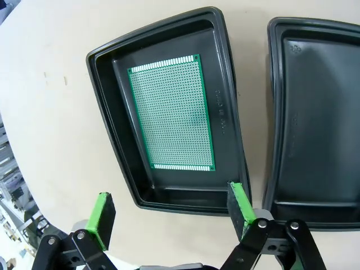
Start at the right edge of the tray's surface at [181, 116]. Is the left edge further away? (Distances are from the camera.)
Yep
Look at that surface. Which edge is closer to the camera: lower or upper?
The upper edge
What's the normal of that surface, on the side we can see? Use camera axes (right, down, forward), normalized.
(-0.37, 0.38, -0.85)
